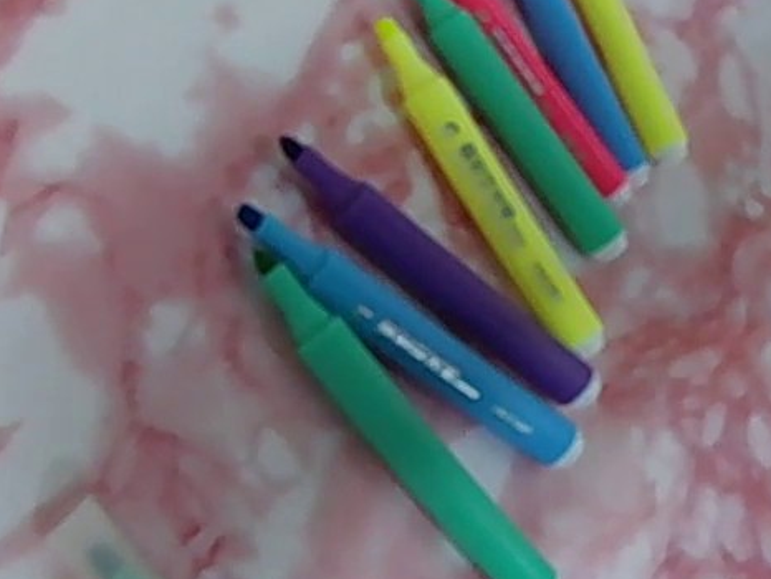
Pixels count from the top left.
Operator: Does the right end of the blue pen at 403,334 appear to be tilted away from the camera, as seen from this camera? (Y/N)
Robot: Y
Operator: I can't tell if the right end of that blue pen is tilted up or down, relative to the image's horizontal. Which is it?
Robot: Down
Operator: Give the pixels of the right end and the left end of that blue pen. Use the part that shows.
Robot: 573,460 and 240,204
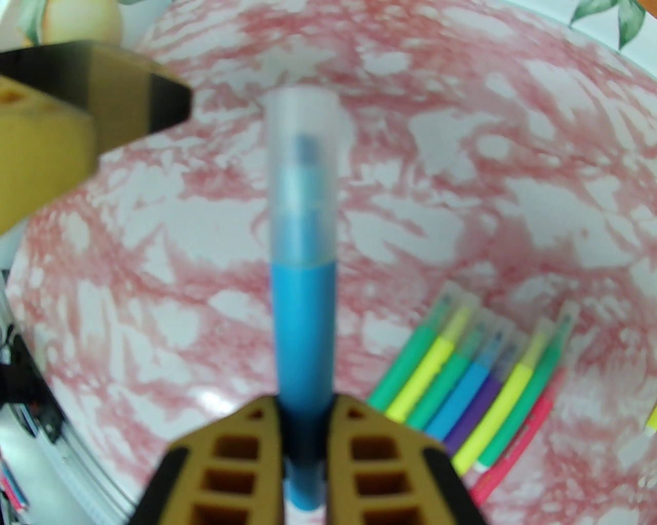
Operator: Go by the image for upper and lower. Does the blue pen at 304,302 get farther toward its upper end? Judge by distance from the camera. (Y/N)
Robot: N
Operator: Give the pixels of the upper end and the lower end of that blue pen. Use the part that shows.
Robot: 304,86 and 305,510
